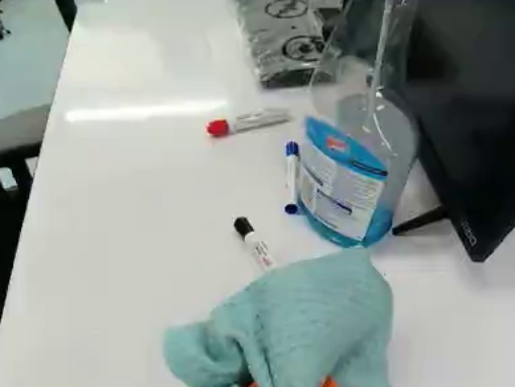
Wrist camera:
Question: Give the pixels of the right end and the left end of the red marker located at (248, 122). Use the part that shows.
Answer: (290, 112) and (207, 131)

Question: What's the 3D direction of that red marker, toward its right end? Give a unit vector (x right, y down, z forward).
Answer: (0.93, -0.26, 0.25)

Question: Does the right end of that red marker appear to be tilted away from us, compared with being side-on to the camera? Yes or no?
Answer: yes

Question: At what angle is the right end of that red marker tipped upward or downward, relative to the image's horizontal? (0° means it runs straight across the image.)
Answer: 13 degrees upward

